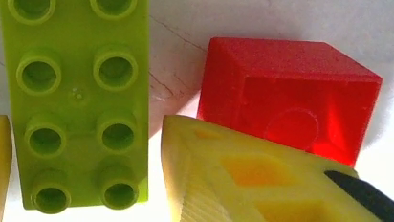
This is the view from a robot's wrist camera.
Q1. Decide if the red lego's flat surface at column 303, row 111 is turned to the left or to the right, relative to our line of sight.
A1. to the right

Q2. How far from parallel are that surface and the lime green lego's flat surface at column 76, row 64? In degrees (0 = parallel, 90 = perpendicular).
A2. 1 deg

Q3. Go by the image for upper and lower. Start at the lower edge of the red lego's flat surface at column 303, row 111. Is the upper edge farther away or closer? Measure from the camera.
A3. closer

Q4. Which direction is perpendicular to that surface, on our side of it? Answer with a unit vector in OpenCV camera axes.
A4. x=0.27, y=0.53, z=-0.80

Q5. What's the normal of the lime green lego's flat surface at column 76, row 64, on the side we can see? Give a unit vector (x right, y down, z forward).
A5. x=0.29, y=0.53, z=-0.80

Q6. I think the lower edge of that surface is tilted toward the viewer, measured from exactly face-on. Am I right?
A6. no

